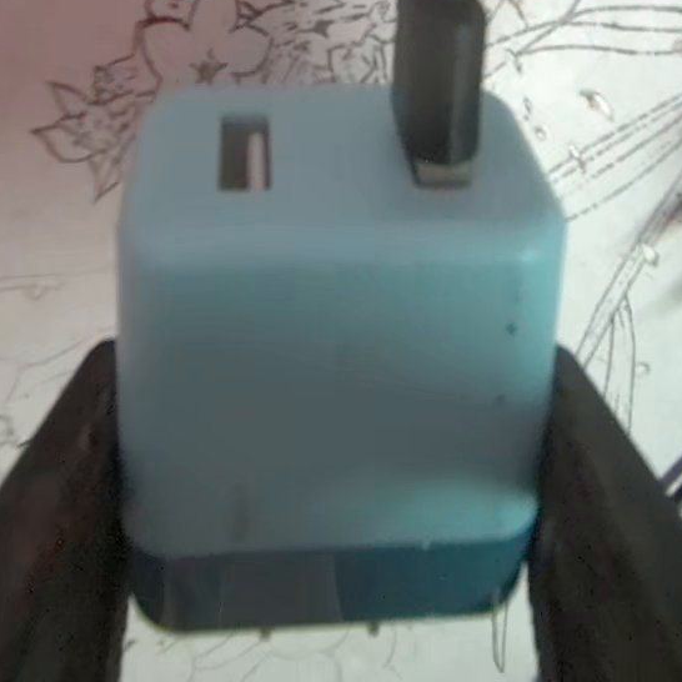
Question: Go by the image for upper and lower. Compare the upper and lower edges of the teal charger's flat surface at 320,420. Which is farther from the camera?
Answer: lower

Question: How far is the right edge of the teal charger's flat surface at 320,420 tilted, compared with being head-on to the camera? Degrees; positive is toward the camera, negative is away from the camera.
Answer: -4

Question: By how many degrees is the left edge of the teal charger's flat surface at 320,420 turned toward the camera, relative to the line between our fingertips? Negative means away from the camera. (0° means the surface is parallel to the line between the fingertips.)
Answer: 4

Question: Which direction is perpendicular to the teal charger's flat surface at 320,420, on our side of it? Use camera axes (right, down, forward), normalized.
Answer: x=0.07, y=0.66, z=-0.75

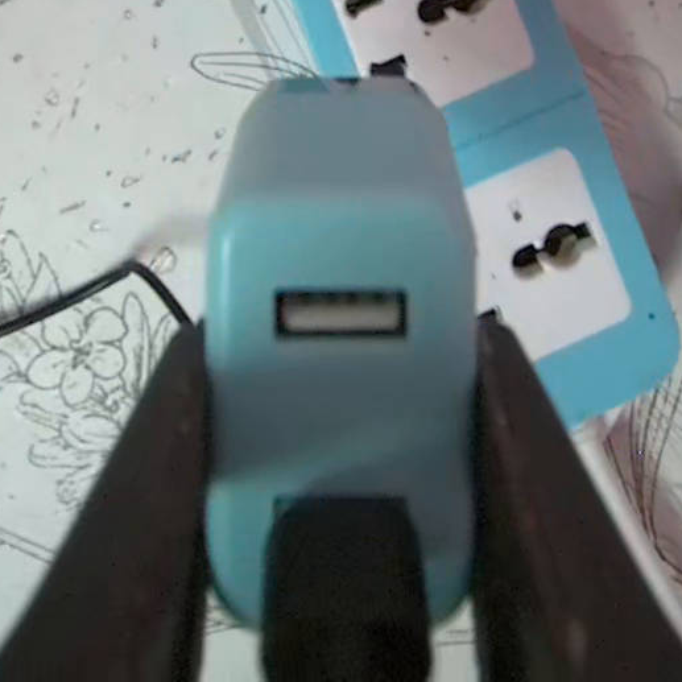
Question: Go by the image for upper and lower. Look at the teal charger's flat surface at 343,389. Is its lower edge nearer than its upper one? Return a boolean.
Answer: false

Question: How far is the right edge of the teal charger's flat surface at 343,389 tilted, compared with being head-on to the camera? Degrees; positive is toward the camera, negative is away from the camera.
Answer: -2

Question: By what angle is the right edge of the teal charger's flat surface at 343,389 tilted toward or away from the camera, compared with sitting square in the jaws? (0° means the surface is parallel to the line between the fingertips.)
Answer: away by 1 deg

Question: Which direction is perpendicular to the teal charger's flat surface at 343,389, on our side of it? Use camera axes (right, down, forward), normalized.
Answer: x=0.02, y=0.38, z=-0.93

